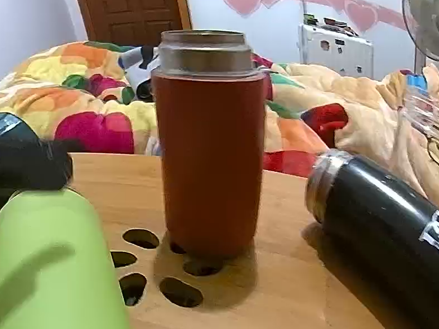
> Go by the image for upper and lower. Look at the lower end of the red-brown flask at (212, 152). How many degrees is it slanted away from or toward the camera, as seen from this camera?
25 degrees away
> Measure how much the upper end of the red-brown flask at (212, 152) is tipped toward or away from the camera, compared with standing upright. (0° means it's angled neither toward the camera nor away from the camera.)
1 degree away
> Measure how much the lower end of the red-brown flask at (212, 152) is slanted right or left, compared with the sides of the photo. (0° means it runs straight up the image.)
1 degree right
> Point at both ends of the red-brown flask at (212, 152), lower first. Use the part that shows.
(207, 277) and (202, 29)
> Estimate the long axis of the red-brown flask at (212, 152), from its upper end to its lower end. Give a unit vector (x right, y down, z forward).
[-0.04, 0.92, 0.40]
